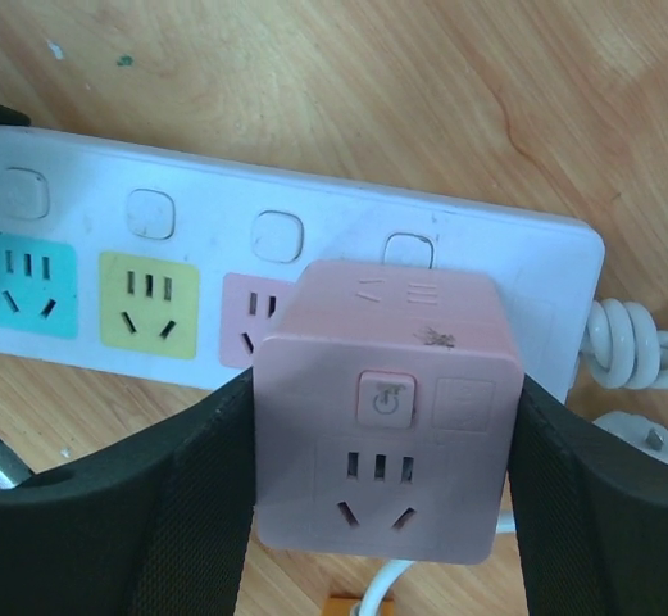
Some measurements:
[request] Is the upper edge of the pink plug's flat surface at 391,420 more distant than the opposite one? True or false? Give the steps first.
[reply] Normal (right, down, forward): (-0.15, 0.23, -0.96)
Result: False
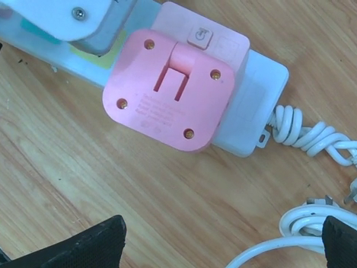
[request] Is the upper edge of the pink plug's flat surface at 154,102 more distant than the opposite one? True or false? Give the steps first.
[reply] Normal (right, down, forward): (-0.12, -0.14, -0.98)
Result: True
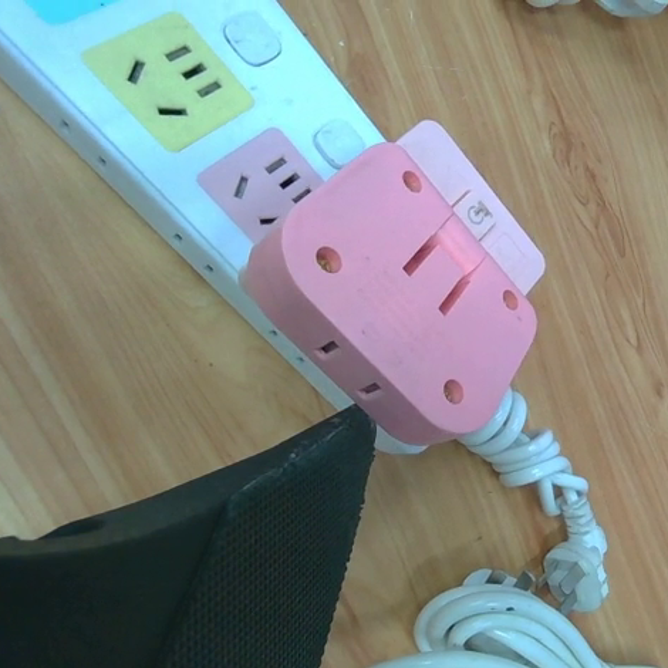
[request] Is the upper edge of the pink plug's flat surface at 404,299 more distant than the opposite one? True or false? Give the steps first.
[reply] Normal (right, down, forward): (0.47, -0.23, -0.85)
Result: True
